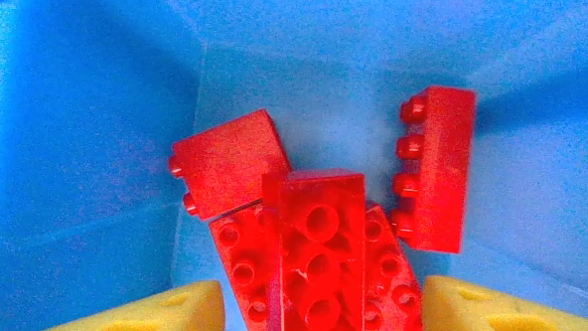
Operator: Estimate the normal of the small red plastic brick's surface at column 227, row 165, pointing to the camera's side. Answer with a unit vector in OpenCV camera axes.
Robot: [0.00, -0.03, -1.00]
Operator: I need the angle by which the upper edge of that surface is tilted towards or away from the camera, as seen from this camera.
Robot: 2° away from the camera.
